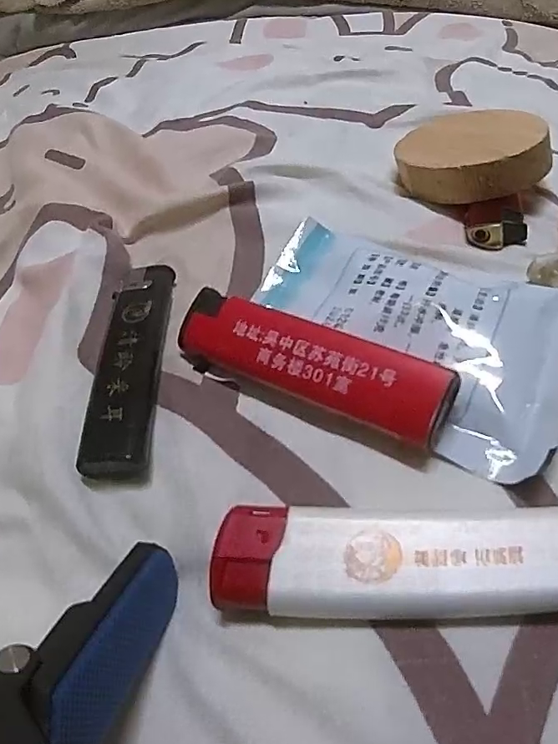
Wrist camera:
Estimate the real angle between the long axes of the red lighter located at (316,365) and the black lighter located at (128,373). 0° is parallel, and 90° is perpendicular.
53°.
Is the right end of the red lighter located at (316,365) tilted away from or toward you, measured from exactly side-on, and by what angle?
Toward me by 30°.
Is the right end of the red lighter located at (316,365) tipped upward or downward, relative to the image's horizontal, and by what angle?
Downward by 21°.
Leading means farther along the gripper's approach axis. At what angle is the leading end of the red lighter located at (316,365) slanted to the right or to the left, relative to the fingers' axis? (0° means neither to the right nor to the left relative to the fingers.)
To the left by 65°.
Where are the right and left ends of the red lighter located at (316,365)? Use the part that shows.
(449,415) and (184,316)
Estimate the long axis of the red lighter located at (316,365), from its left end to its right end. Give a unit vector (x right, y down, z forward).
[0.79, 0.32, -0.52]
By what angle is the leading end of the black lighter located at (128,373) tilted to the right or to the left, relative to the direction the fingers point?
To the left by 11°.
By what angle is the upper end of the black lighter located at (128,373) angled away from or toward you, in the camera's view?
Away from me by 43°.
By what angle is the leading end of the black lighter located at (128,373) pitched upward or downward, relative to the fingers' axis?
Upward by 36°.
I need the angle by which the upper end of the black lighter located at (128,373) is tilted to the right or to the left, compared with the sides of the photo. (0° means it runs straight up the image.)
To the right by 12°.
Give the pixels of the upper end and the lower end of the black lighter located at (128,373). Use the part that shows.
(156,263) and (108,484)
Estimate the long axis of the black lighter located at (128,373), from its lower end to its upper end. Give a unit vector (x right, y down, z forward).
[-0.02, -0.73, 0.68]
